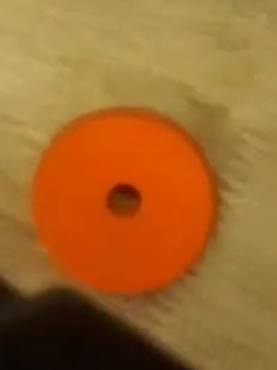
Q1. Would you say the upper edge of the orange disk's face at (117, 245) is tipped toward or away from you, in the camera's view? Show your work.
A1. Normal (right, down, forward): x=-0.02, y=0.21, z=-0.98
Result: toward me

